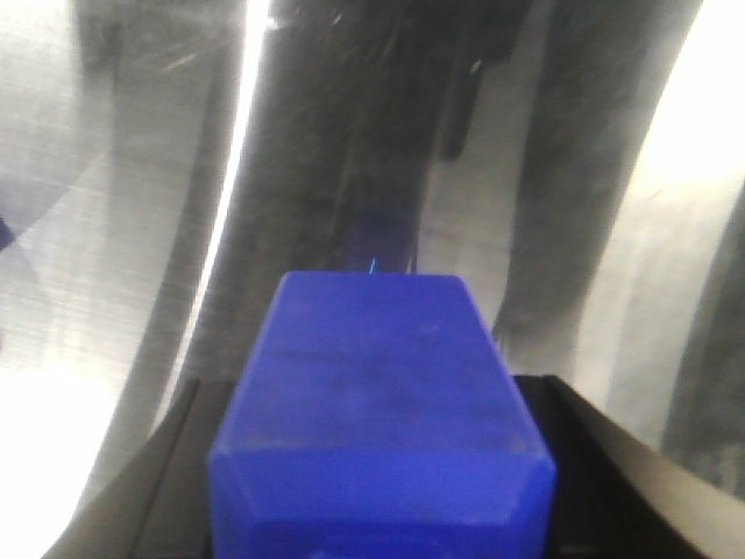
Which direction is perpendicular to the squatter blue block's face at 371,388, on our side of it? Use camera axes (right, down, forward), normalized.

x=0.03, y=-0.94, z=-0.33

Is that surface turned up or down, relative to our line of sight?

Up.

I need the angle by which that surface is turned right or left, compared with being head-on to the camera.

Right by 3°.

